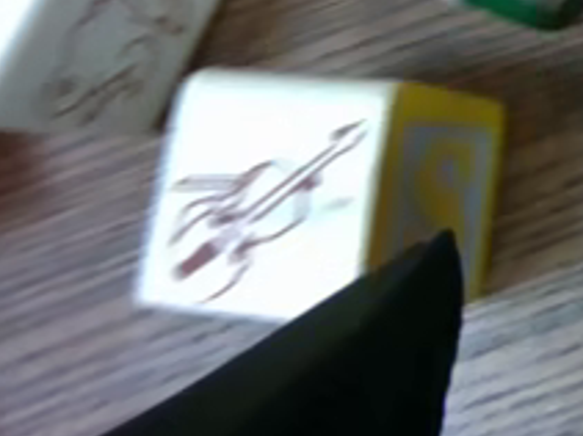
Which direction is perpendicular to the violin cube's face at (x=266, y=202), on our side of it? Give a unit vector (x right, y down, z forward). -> (-0.61, 0.03, -0.79)
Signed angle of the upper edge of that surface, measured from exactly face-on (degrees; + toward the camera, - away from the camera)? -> 1
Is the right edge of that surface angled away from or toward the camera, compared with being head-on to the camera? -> Toward the camera.
